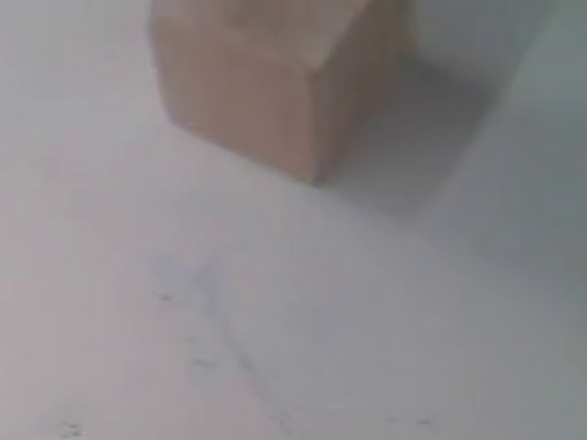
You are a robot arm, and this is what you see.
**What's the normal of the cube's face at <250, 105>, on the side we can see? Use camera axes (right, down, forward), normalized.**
(-0.53, 0.74, -0.42)

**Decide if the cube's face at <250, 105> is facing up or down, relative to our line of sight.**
Down

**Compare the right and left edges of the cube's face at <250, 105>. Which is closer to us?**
The right edge

